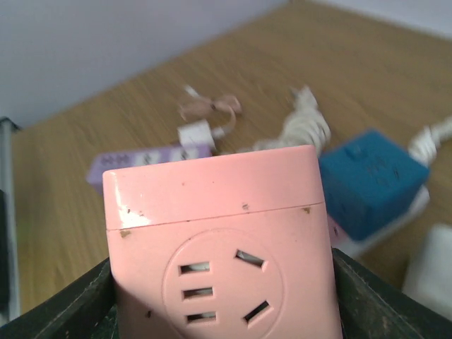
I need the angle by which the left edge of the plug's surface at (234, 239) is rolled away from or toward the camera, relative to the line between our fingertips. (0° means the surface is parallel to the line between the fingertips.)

2 degrees toward.

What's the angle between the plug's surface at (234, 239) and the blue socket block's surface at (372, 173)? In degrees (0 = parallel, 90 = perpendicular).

38 degrees.

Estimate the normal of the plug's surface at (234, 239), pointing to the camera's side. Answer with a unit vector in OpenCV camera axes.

[0.02, -0.06, -1.00]

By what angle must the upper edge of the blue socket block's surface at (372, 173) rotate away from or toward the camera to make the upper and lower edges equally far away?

Turn it 39 degrees toward the camera.

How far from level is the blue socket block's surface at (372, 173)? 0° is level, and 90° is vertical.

1 degree.

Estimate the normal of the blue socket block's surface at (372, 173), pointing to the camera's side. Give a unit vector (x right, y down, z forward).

[-0.21, -0.62, -0.75]

